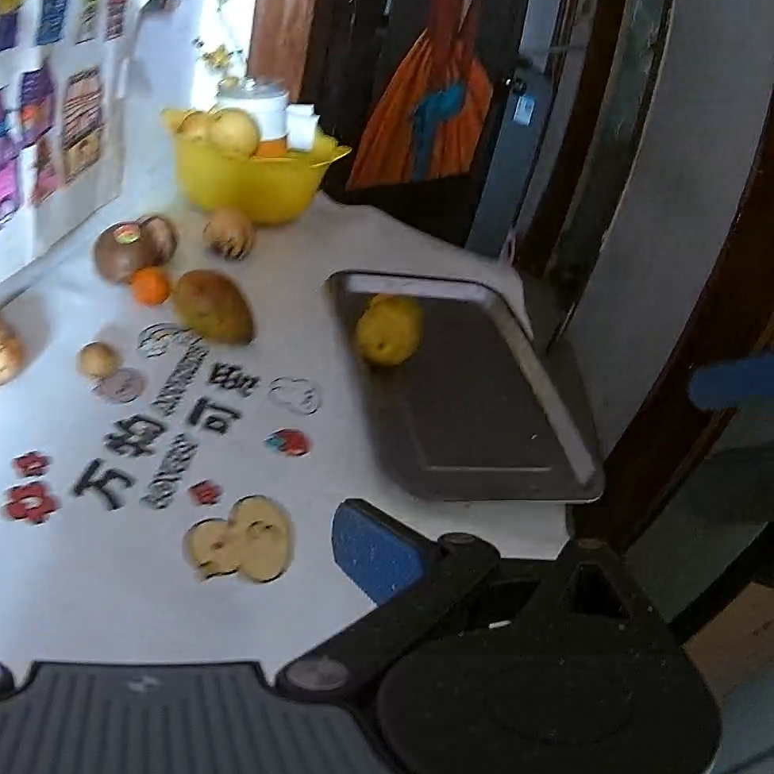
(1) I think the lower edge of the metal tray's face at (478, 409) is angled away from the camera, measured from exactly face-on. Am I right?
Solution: No
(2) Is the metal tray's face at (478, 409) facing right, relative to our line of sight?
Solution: Yes
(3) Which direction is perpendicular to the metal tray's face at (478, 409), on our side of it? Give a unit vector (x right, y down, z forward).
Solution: (0.27, -0.76, -0.60)
